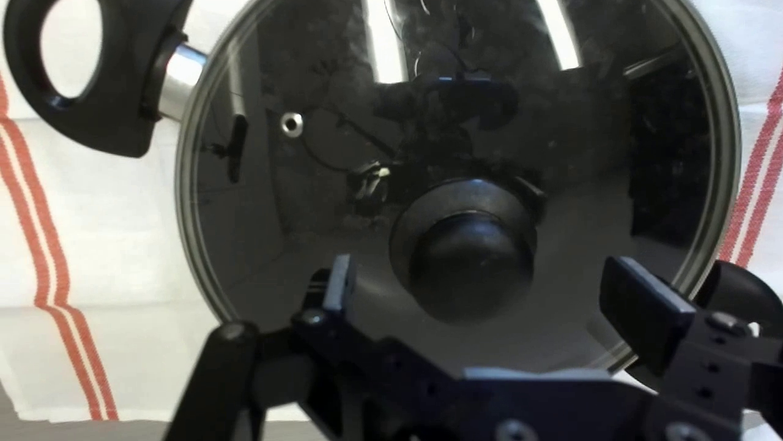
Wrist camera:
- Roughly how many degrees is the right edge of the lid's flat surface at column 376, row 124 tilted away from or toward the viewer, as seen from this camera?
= toward by 2°
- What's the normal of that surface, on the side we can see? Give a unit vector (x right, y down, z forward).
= [0.00, 0.31, -0.95]
